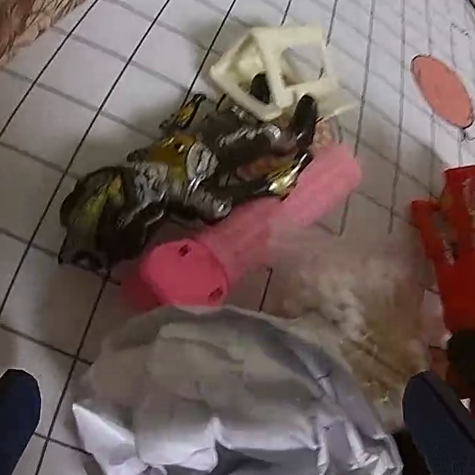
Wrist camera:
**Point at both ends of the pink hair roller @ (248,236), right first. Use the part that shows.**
(358,162) and (137,309)

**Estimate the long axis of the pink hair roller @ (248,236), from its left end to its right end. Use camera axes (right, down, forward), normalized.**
x=0.70, y=-0.45, z=0.56

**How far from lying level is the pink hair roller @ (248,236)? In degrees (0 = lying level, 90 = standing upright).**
5°

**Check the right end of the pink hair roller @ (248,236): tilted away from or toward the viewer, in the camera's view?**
away

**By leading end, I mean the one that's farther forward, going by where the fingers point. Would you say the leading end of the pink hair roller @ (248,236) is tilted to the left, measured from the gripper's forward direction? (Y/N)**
N

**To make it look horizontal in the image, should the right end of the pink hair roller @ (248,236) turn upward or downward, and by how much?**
turn it 34° down

